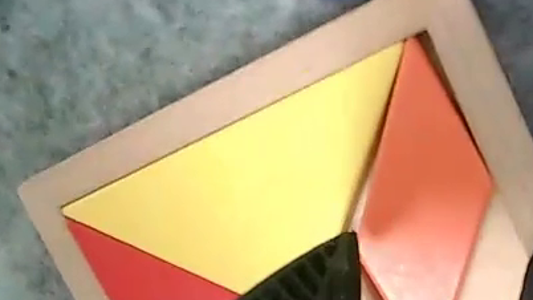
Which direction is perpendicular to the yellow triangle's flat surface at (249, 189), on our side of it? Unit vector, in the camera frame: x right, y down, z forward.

x=-0.42, y=0.22, z=-0.88

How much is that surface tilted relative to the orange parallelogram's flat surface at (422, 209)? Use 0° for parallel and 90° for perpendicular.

4 degrees

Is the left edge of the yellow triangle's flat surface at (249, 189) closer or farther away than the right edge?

Farther away

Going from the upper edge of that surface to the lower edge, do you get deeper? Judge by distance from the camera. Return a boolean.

True

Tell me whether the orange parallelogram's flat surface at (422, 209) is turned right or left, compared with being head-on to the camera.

Left

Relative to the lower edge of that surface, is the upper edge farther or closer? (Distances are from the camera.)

Closer

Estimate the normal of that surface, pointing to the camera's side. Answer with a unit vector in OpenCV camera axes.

x=-0.38, y=0.27, z=-0.89

